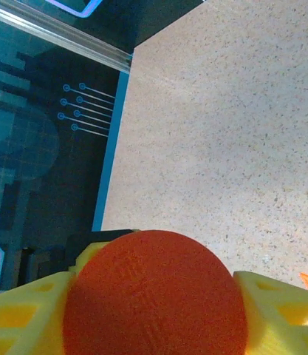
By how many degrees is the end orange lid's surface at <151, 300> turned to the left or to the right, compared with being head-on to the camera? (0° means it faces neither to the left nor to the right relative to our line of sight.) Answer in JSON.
{"direction": "none", "degrees": 0}
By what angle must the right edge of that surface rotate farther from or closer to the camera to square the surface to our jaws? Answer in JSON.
{"turn": "closer", "degrees": 1}
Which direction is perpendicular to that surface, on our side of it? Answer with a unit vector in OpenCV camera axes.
x=0.00, y=-0.44, z=-0.90
